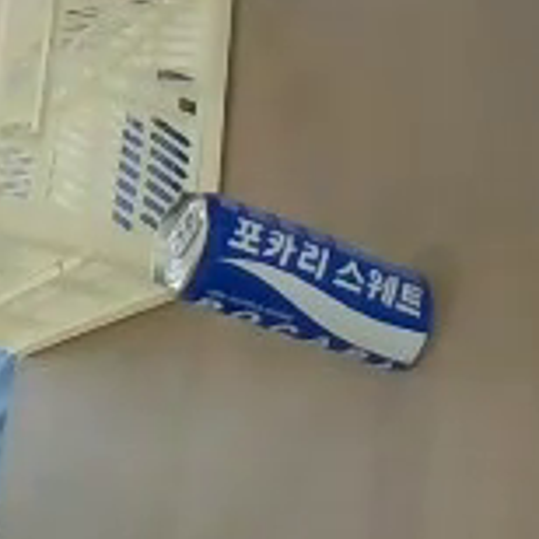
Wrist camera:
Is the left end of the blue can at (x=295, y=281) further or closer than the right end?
Closer.
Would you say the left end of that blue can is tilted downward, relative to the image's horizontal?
No.
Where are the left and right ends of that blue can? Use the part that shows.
(x=158, y=236) and (x=430, y=330)
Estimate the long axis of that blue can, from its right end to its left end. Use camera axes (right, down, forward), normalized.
(-0.87, -0.28, -0.41)
